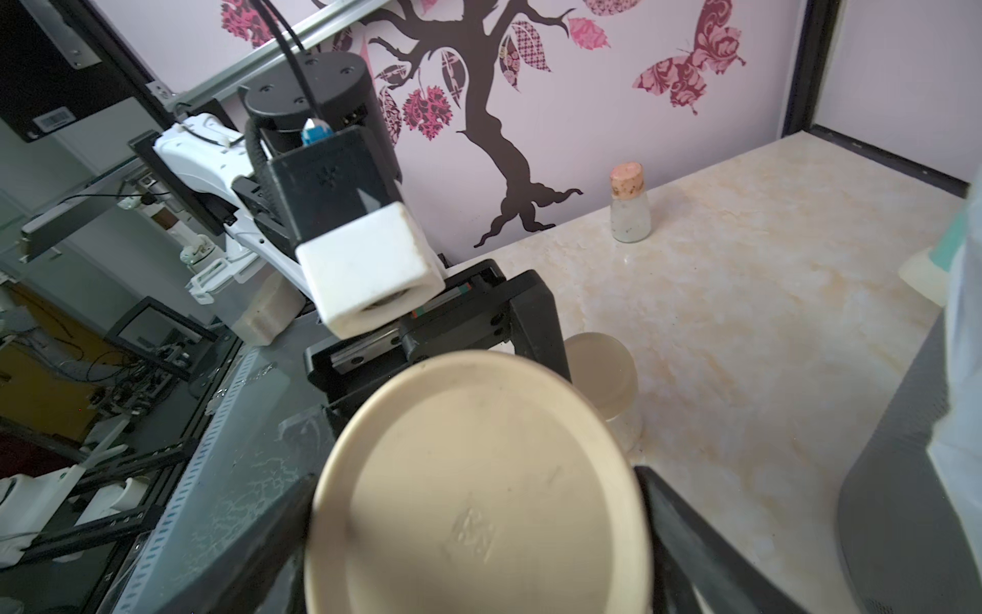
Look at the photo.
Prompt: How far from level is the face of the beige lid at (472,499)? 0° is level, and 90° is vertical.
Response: 31 degrees.

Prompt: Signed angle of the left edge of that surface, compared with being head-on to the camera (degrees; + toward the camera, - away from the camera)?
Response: -5

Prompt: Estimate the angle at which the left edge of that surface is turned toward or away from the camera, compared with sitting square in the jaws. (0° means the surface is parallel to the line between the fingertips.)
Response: Away by 4 degrees.

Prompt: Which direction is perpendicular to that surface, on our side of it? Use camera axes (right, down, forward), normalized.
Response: [-0.04, -0.32, -0.95]

